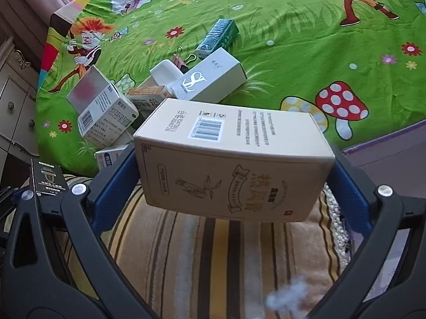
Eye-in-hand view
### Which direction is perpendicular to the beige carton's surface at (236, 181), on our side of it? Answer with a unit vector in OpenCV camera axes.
x=-0.13, y=0.55, z=-0.83

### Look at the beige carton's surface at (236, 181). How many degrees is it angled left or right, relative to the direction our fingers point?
3 deg left

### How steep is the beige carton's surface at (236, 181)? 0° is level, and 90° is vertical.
51 deg

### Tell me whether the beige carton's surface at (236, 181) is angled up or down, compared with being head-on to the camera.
Down

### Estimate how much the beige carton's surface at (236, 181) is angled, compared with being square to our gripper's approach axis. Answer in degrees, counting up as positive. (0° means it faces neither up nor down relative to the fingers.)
2

